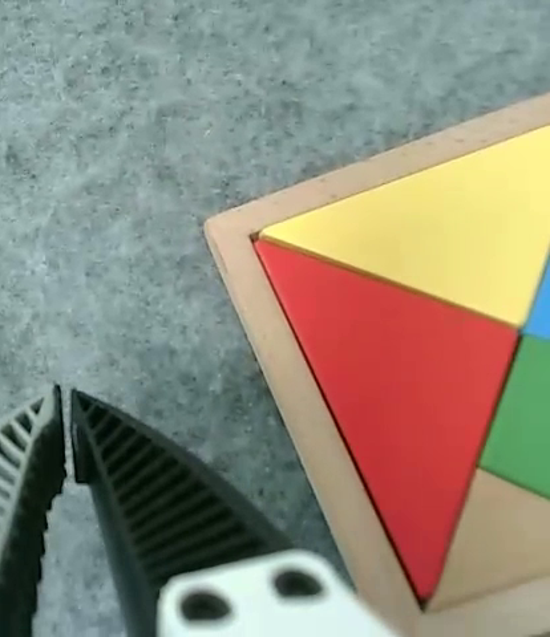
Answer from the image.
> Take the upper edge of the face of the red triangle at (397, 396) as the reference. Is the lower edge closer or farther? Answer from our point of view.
Closer.
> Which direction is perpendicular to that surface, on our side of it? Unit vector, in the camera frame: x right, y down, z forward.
(0.06, -0.33, -0.94)
